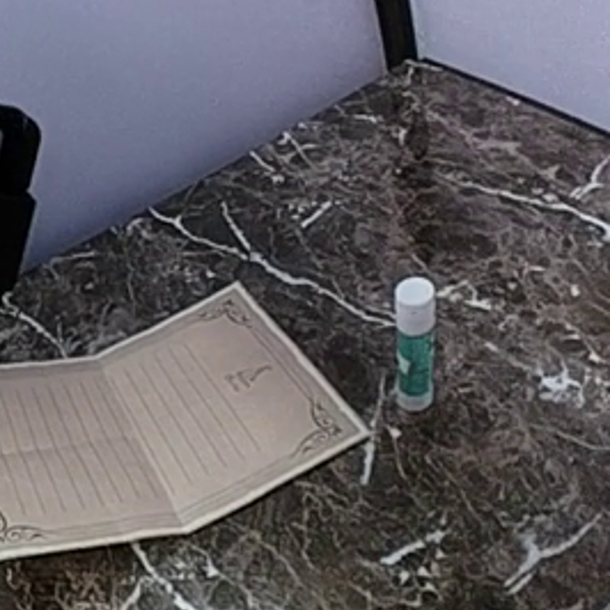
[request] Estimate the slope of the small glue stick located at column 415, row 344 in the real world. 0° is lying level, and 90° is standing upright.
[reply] 88 degrees
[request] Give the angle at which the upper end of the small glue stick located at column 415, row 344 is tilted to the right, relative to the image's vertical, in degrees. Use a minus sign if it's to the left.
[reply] 0
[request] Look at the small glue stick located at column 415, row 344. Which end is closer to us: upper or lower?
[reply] upper
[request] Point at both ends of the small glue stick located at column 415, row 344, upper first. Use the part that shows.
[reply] column 414, row 278 and column 414, row 411
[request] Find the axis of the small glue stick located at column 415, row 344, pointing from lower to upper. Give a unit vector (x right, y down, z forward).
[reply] x=-0.11, y=-0.76, z=-0.64
